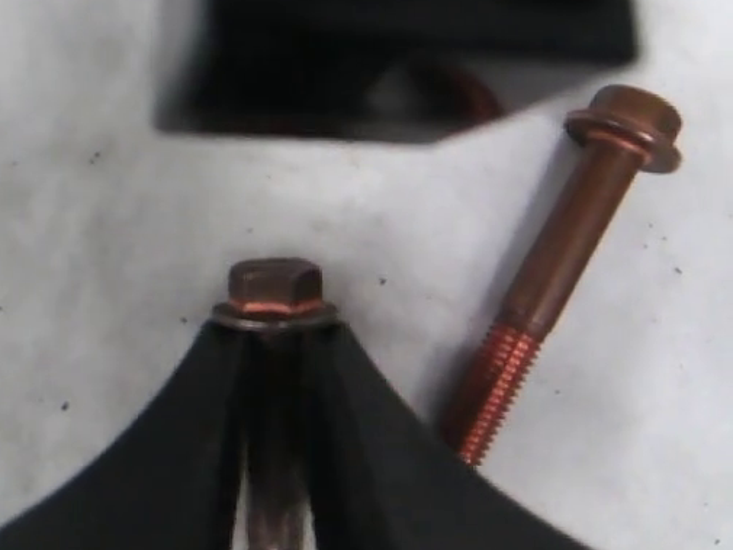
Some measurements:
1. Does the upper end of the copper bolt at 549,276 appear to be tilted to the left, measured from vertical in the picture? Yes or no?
No
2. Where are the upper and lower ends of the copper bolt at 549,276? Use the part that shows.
652,93 and 452,452
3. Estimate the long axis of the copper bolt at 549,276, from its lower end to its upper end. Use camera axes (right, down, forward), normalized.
x=0.51, y=-0.86, z=0.05
